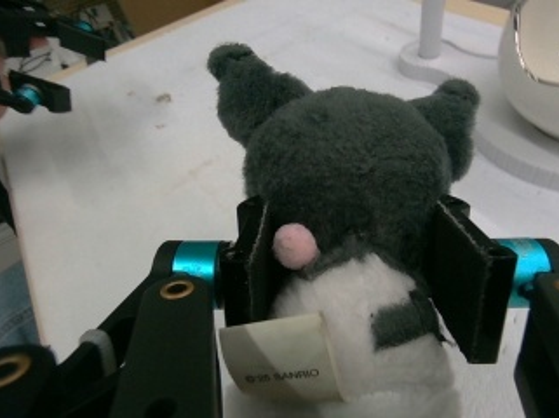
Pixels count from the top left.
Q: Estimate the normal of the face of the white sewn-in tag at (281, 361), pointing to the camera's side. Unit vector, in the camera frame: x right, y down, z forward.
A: (-0.28, 0.25, -0.93)
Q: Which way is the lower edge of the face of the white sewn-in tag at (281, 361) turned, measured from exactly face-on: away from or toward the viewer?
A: away from the viewer
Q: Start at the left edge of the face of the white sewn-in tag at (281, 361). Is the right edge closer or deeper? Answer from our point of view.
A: closer
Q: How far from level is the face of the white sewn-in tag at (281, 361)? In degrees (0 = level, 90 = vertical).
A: 56°
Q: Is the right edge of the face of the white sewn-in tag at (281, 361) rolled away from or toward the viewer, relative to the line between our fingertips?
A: toward the viewer
